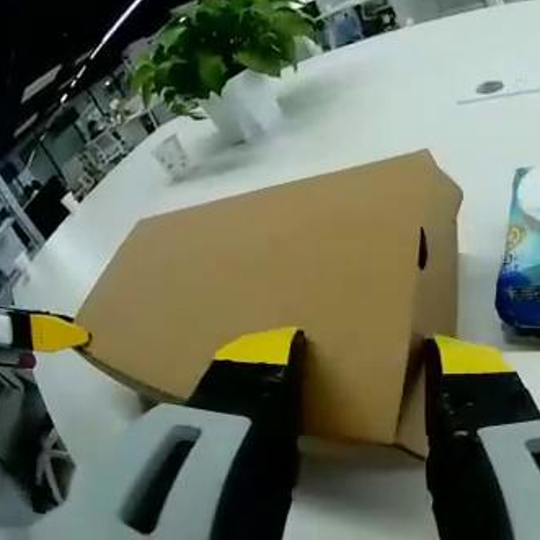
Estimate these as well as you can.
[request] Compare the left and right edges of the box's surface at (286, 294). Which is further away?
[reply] Left
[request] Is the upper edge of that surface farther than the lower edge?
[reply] Yes
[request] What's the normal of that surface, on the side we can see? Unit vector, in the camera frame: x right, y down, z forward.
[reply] (-0.56, -0.55, -0.62)
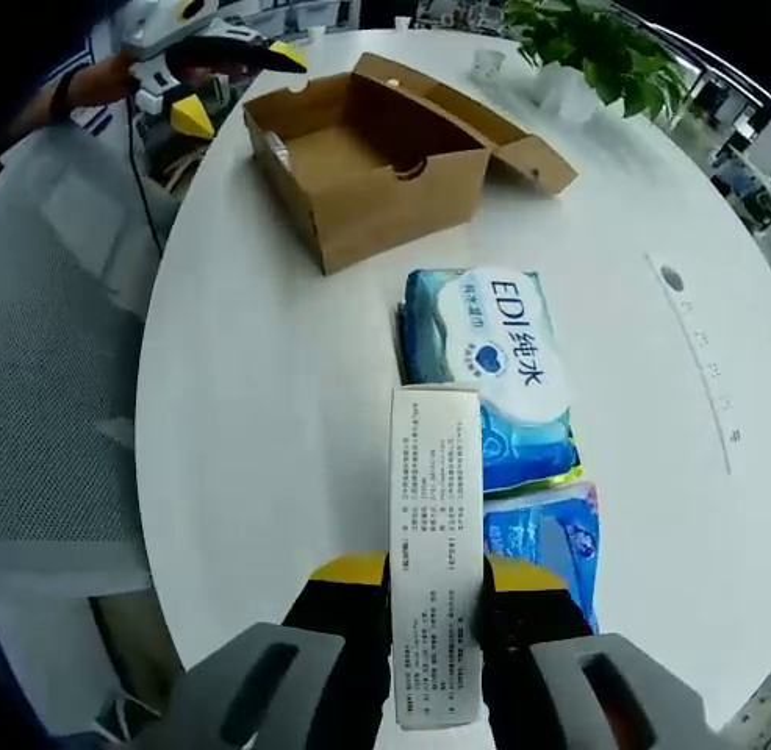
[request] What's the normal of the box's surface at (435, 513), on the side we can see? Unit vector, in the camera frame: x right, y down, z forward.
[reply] (-0.06, -0.38, -0.92)
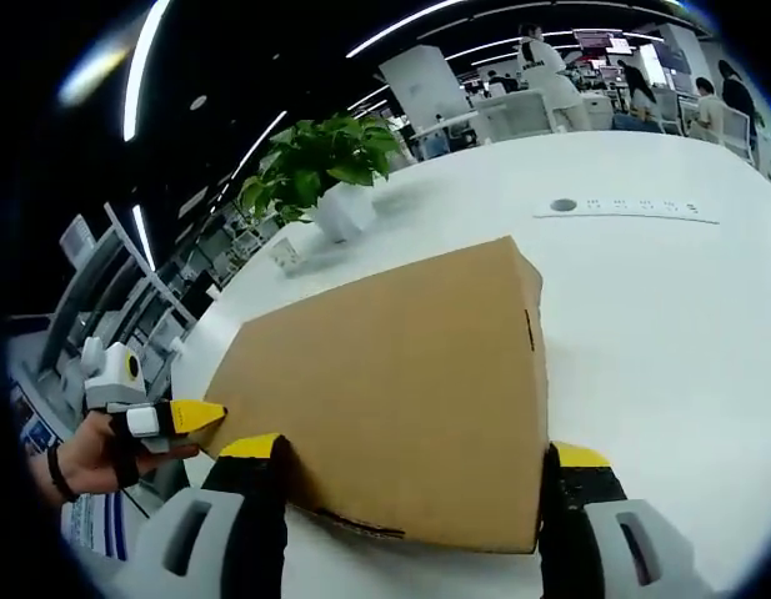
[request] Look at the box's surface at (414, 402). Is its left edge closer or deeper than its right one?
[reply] Deeper
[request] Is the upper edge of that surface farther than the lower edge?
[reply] Yes
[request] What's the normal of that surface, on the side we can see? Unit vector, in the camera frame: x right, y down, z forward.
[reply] (-0.51, -0.67, -0.54)
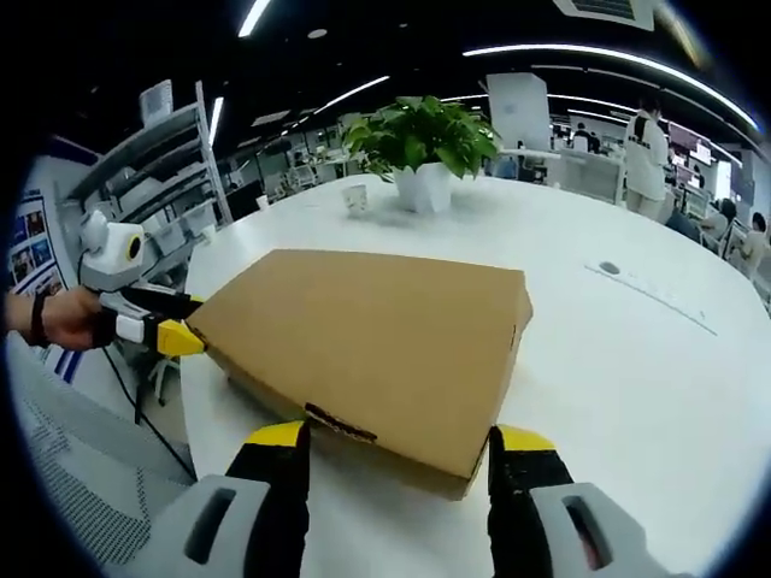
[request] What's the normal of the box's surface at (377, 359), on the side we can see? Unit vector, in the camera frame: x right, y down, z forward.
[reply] (-0.22, -0.81, -0.54)
